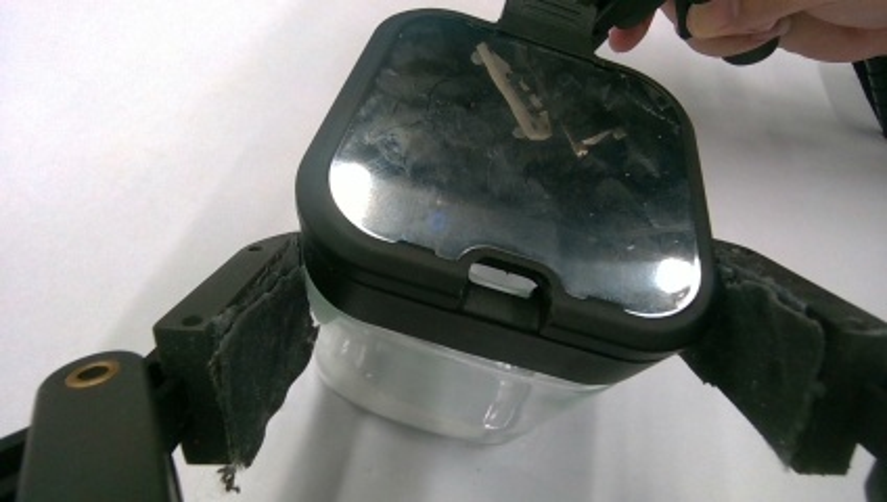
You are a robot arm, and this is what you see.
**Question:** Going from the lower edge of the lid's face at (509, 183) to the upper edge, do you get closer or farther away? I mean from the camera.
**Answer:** farther away

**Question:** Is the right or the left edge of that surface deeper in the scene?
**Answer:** the right edge

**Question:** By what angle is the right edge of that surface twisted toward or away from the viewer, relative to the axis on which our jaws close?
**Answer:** 9 deg away from the viewer

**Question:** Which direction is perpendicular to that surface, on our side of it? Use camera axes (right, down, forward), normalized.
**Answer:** x=0.16, y=-0.51, z=-0.85

